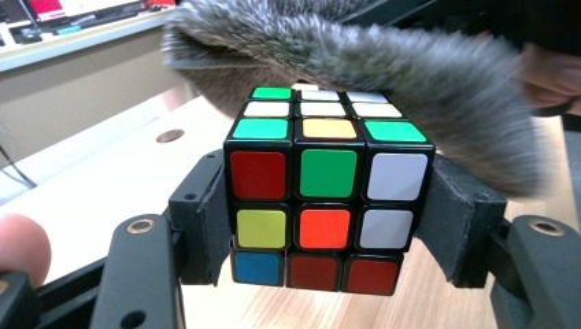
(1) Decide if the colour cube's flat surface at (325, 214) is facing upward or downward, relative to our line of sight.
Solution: Down.
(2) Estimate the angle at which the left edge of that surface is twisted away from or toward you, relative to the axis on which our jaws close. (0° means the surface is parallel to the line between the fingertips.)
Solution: Away by 4 degrees.
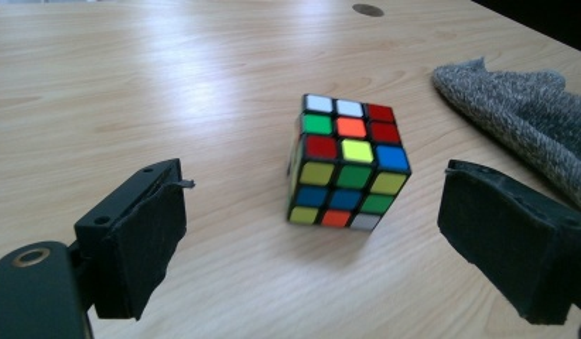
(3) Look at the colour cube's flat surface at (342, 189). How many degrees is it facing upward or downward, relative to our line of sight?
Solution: Down by 48 degrees.
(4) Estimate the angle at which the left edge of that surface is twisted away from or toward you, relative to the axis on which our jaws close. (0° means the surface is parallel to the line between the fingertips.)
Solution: Away by 4 degrees.
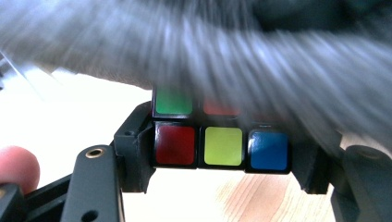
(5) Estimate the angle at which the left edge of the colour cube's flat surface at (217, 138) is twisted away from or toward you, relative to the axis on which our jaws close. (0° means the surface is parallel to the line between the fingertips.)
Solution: Away by 3 degrees.
